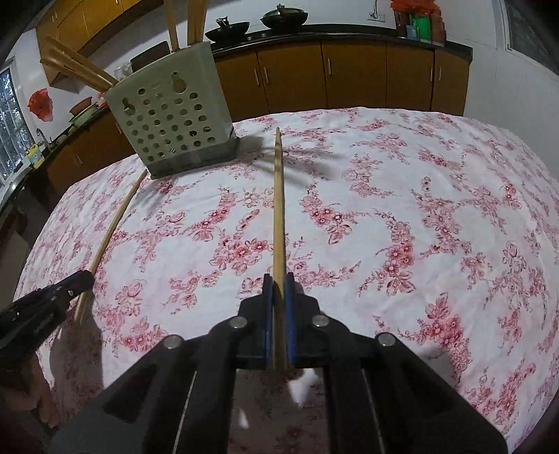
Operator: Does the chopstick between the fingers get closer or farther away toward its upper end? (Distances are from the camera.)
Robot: farther away
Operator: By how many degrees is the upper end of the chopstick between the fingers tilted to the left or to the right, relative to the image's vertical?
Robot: 0 degrees
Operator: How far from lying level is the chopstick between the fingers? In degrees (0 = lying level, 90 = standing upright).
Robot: 2 degrees
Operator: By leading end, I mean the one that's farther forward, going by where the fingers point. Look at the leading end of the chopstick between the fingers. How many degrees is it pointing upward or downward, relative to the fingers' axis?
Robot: upward by 34 degrees
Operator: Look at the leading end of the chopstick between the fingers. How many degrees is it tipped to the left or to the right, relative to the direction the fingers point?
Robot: 0 degrees
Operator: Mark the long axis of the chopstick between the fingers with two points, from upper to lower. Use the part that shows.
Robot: (278, 127) and (279, 371)
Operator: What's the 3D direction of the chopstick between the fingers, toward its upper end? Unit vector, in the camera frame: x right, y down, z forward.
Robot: [0.00, -0.75, 0.67]
